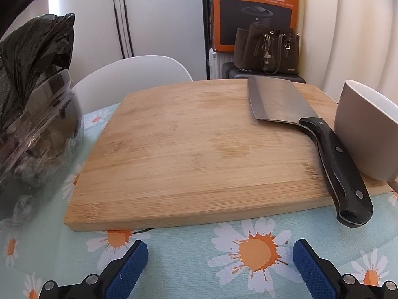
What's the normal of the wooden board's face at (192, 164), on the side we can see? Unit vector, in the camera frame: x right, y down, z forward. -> x=-0.10, y=-0.75, z=-0.65
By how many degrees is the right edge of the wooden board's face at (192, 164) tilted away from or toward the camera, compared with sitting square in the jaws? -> Toward by 2 degrees.
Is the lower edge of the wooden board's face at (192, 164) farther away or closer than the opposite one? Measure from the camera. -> Closer.
